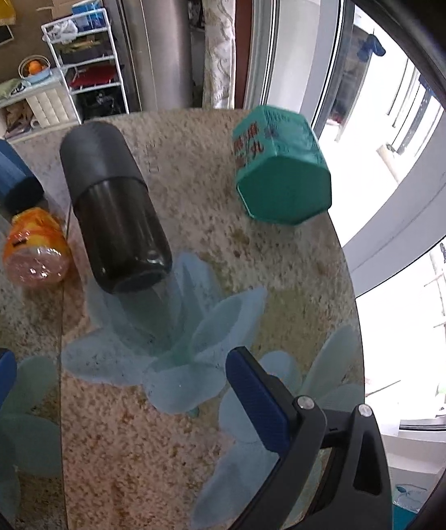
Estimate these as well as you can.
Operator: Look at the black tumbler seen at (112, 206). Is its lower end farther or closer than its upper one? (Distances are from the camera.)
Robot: closer
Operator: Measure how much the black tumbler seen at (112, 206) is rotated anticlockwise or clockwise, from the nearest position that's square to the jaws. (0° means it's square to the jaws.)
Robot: anticlockwise by 18°
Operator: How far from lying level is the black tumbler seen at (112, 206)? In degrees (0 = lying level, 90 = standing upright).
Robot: 9°
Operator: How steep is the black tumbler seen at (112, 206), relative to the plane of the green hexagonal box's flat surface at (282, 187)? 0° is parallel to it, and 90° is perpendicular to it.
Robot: 61°
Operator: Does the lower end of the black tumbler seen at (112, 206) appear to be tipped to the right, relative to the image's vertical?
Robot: yes
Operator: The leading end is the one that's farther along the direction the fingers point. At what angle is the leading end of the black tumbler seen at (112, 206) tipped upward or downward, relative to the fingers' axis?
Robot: upward by 61°
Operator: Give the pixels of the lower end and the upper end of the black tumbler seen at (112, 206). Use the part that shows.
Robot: (138, 290) and (86, 122)
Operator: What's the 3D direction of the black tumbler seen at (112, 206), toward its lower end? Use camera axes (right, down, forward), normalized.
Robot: [0.35, 0.93, -0.16]
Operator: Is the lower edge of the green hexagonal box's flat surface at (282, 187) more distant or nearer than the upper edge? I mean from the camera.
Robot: more distant
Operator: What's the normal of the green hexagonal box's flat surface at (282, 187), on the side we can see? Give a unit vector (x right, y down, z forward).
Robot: [-0.08, 0.90, -0.42]
